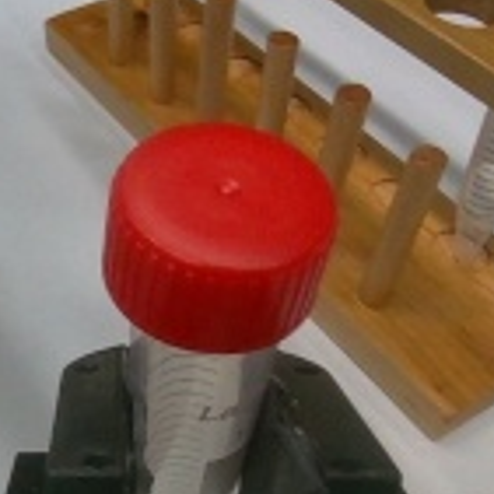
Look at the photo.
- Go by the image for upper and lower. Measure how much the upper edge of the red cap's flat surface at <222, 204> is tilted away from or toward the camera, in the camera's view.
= away from the camera by 45°
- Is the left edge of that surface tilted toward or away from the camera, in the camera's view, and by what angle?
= toward the camera by 11°
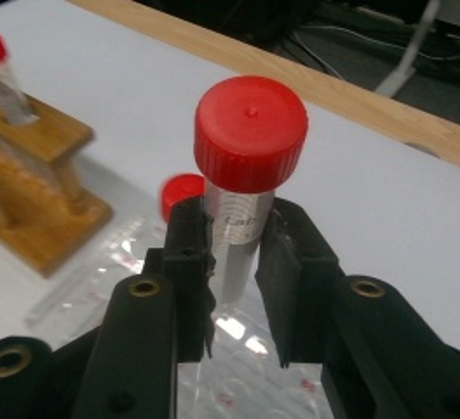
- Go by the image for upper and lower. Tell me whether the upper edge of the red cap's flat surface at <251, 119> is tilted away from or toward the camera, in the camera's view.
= away from the camera
